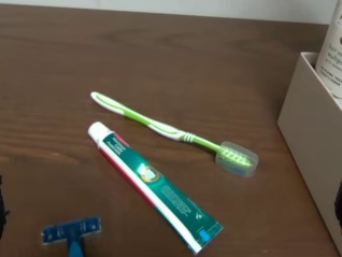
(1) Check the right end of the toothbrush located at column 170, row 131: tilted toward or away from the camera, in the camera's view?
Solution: Toward the camera.
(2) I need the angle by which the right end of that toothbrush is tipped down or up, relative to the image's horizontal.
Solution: 23 deg down.
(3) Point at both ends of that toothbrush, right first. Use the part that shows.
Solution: column 255, row 167 and column 89, row 96
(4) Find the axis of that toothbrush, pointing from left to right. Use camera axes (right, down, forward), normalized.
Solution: [0.87, 0.36, -0.34]
